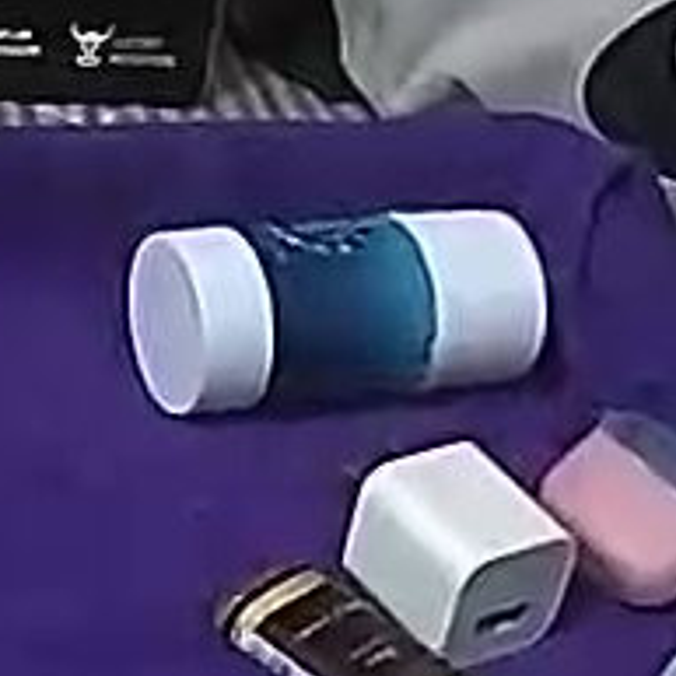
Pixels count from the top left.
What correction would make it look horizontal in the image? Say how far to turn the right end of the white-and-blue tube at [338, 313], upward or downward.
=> turn it down by 4 degrees
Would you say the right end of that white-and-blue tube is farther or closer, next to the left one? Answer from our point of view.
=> farther
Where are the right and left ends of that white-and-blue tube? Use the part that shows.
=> [552, 303] and [124, 329]
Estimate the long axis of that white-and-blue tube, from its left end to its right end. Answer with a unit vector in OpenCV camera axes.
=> x=0.90, y=-0.07, z=0.43
